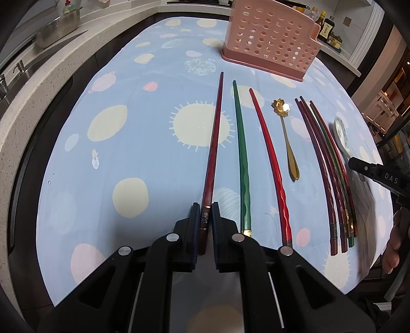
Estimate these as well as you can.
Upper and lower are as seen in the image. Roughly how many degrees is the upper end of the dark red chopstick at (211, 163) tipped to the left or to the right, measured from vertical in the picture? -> 7 degrees right.
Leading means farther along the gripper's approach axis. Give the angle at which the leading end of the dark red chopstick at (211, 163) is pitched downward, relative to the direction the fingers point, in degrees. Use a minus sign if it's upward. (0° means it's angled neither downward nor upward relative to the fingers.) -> -48
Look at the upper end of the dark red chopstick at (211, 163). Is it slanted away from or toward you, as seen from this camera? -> Away.
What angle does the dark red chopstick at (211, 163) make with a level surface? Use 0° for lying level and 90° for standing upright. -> 1 degree.
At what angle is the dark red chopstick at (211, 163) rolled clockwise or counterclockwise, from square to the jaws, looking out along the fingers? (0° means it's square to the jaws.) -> 10 degrees CW.
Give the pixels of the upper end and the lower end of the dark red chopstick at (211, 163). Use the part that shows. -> (222, 71) and (200, 255)
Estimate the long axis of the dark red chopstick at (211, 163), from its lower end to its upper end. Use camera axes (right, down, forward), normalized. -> x=0.13, y=-0.89, z=0.45
